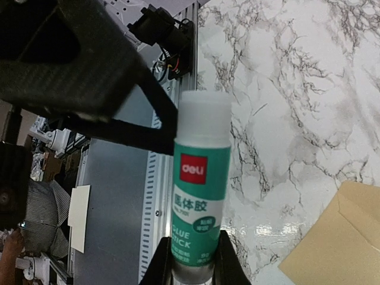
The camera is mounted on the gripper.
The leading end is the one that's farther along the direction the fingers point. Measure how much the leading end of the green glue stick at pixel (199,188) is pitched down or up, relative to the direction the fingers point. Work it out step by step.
Ends: upper (206,91); lower (189,284)
Axis, lower to upper (right, down, forward): x=0.06, y=-0.98, z=-0.18
Fingers: x=-0.03, y=-0.44, z=0.90
Result: 74° up

